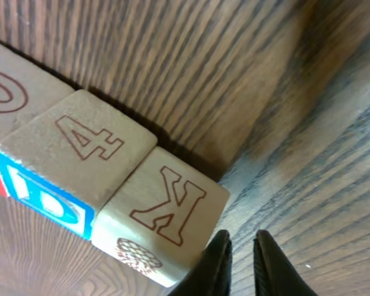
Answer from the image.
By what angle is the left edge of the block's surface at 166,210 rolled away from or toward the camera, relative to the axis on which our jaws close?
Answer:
Toward by 24°
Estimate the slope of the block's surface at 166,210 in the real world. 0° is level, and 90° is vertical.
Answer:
84°
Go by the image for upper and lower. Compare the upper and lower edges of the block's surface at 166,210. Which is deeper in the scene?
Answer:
Upper
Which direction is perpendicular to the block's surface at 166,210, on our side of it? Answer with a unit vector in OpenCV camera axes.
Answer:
(0.24, -0.50, -0.83)
